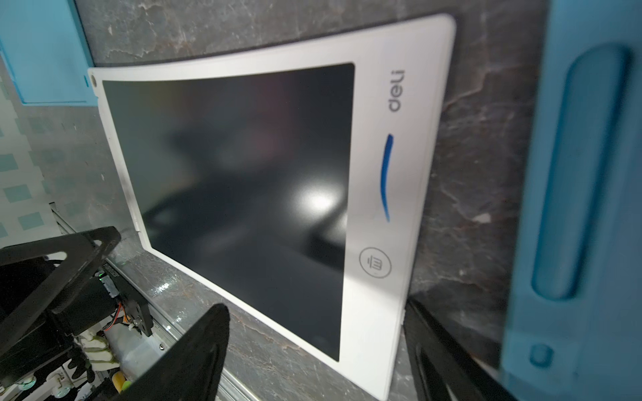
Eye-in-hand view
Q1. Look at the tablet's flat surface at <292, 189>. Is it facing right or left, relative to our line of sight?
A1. left

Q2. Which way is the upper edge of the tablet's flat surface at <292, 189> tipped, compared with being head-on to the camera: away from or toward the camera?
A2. toward

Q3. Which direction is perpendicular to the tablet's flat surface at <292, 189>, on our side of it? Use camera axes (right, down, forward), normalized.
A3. (-0.49, 0.33, -0.81)

